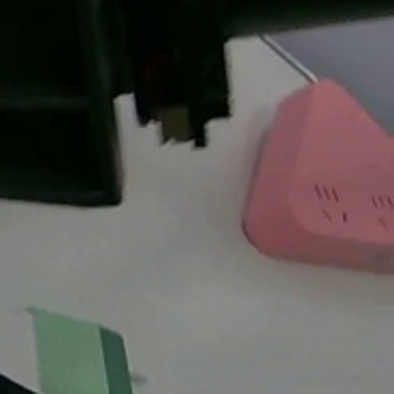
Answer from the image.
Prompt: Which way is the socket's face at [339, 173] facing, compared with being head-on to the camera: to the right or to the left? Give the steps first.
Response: Normal (right, down, forward): (0.65, -0.47, -0.59)
Result: Right.

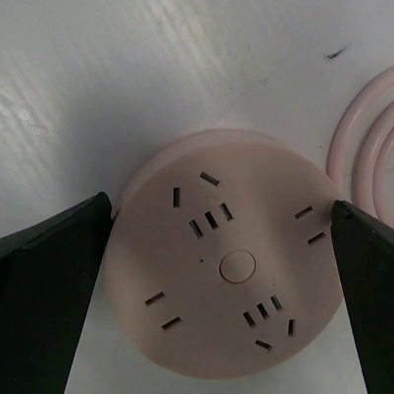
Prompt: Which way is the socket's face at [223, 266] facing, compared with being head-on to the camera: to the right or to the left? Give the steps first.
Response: Normal (right, down, forward): (0.09, 0.26, -0.96)
Result: Right.

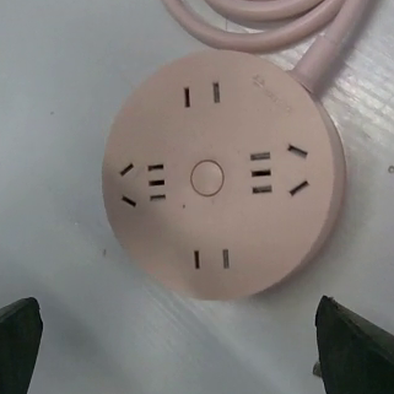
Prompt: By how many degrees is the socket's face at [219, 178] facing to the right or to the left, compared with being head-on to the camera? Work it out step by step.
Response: Normal (right, down, forward): (-0.39, -0.01, -0.92)
Result: Left by 21 degrees.

